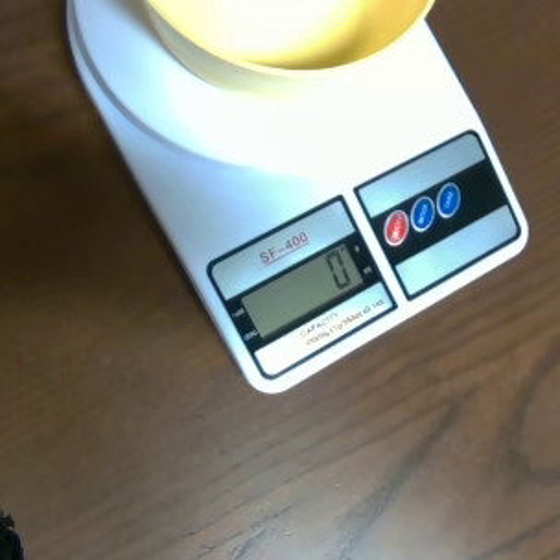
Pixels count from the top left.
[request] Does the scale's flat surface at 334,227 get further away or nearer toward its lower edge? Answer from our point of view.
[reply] Nearer
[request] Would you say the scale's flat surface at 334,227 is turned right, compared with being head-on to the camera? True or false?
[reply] True
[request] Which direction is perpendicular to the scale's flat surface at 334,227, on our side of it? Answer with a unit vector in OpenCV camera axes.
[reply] x=0.23, y=-0.07, z=-0.97
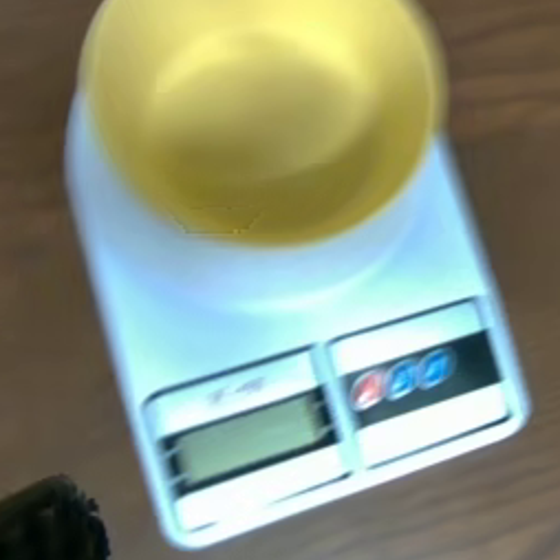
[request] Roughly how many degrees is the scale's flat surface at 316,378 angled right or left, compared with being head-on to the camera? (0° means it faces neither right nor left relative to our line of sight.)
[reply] Right by 4°
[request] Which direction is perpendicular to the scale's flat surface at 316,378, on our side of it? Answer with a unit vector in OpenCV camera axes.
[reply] x=0.03, y=-0.10, z=-0.99
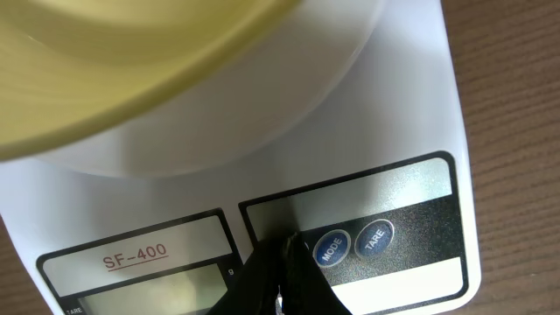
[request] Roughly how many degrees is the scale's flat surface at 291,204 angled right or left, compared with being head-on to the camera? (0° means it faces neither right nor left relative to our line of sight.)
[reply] Right by 2°
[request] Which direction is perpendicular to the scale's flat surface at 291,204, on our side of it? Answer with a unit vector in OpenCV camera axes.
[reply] x=-0.01, y=0.24, z=-0.97
